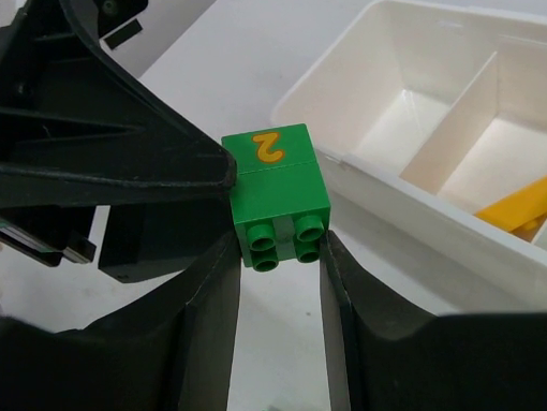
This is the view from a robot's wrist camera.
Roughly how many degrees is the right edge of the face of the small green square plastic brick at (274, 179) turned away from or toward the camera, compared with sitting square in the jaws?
2 degrees away from the camera

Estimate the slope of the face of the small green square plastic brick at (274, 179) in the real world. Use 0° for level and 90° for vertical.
25 degrees

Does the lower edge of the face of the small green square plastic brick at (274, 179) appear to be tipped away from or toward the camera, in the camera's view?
toward the camera

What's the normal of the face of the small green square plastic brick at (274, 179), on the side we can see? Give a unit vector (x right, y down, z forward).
x=-0.03, y=-0.57, z=-0.82

